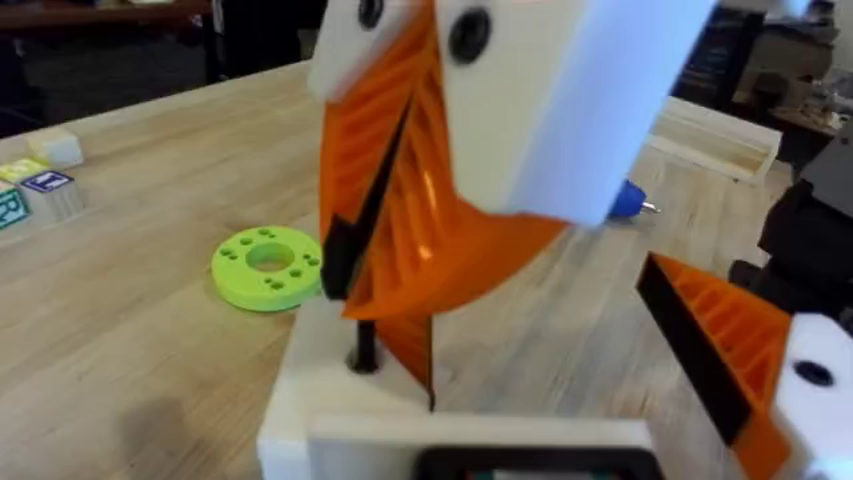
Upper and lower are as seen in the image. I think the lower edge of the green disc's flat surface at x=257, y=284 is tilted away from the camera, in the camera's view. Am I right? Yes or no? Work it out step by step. Normal (right, down, forward): x=0.14, y=-0.79, z=-0.59
Result: No
